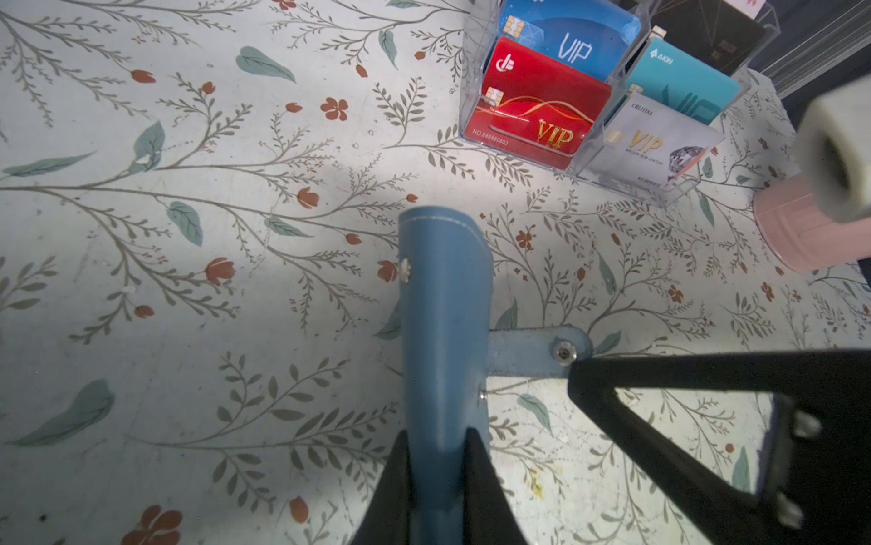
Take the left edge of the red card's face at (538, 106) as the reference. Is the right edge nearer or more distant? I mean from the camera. more distant
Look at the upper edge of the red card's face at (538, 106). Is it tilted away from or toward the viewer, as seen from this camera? toward the viewer
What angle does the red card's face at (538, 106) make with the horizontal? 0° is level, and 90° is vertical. 62 deg
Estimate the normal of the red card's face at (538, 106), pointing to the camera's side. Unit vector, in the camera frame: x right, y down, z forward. (0.10, 0.68, -0.73)
